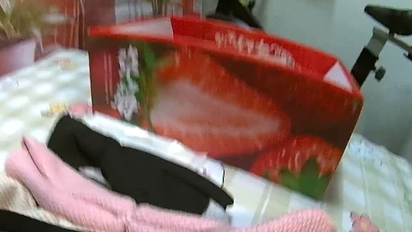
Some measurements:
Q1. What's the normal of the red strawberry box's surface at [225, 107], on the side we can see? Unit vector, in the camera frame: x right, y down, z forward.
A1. [-0.35, 0.36, -0.87]

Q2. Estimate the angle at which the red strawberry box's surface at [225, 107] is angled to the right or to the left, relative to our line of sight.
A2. 18 degrees to the left

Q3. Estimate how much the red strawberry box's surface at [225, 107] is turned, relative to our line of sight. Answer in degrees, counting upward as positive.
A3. -20

